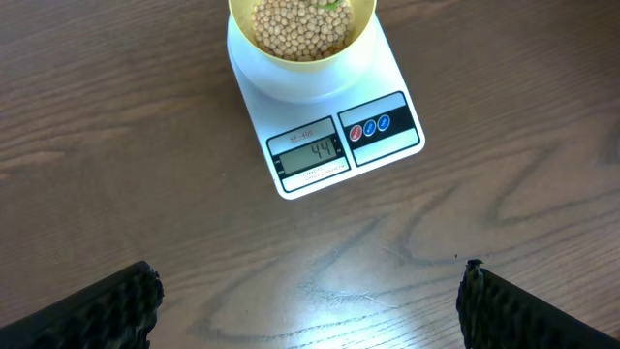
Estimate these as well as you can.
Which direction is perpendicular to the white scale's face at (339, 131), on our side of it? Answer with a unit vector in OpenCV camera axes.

x=0.02, y=-0.01, z=-1.00

